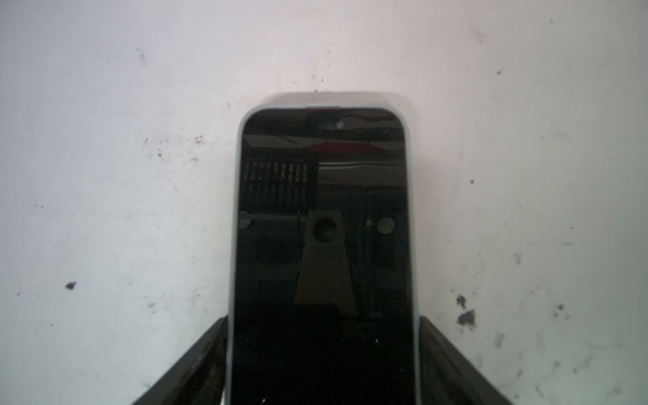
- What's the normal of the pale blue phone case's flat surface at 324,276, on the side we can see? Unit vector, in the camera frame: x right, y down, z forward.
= x=0.00, y=-0.12, z=-0.99
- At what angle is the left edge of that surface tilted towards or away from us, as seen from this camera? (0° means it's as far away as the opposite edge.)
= 0 degrees
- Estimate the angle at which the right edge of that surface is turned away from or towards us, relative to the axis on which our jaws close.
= towards by 1 degree
